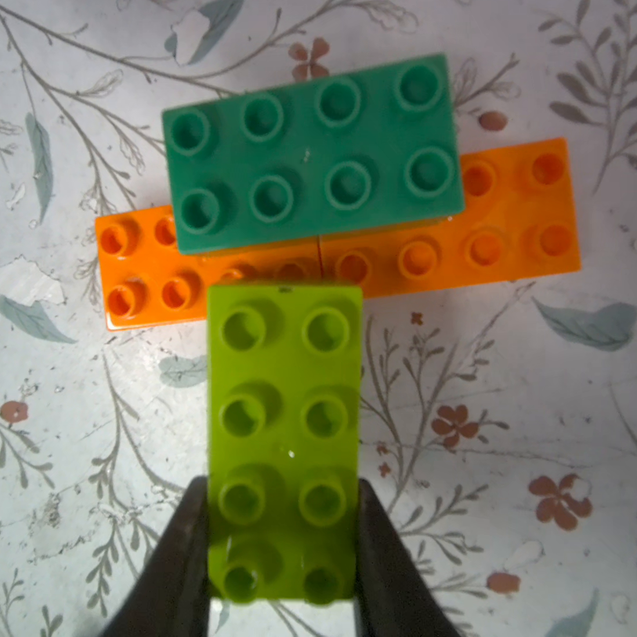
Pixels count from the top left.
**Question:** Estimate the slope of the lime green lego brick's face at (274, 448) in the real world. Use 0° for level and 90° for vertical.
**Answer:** 6°.

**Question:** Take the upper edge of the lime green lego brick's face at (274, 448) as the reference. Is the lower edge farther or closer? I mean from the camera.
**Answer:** Farther.

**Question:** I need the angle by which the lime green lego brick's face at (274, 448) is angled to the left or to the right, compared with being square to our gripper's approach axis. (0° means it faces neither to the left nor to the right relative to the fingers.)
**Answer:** 1° left.

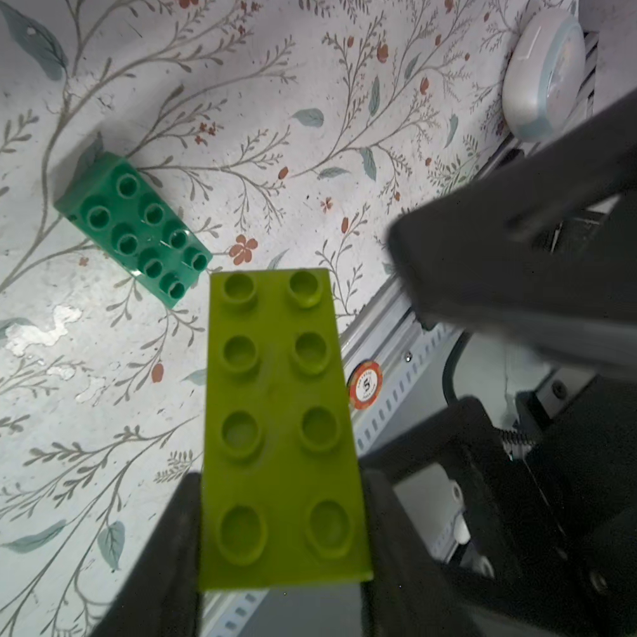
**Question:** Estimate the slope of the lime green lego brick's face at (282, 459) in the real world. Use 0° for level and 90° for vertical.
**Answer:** 67°.

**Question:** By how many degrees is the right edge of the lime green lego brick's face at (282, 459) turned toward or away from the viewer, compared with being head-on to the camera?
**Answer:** 2° away.

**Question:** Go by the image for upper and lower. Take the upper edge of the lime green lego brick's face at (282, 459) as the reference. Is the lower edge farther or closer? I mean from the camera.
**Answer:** Closer.

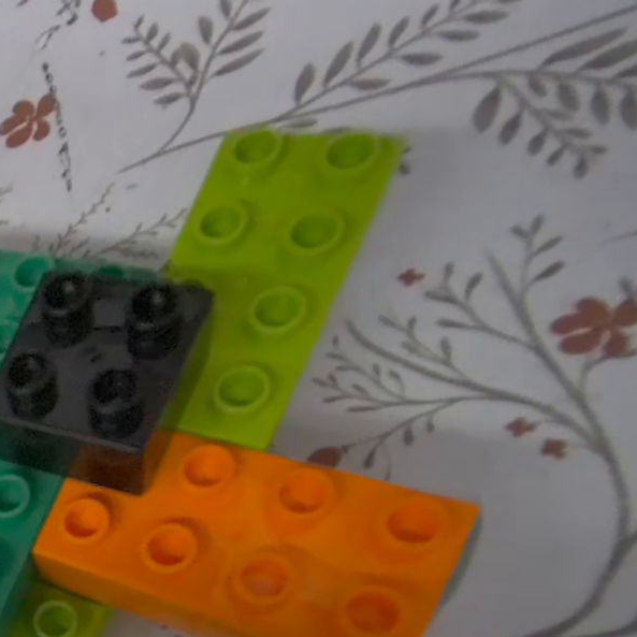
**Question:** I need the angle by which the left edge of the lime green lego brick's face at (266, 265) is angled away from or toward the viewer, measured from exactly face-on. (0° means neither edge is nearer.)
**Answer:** 6° toward.

